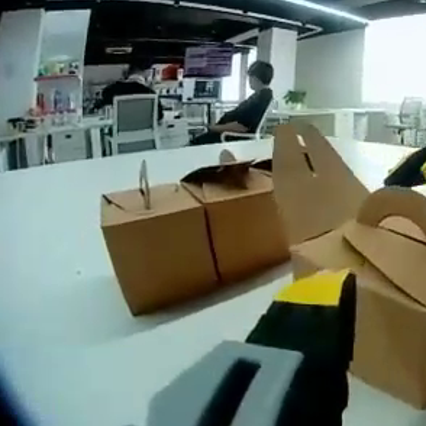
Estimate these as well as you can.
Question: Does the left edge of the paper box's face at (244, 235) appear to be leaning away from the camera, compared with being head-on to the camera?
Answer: No.

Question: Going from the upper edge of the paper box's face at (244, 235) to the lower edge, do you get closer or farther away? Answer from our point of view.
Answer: Farther away.

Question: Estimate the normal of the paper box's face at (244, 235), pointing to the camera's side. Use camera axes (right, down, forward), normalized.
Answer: (0.37, 0.26, -0.89)

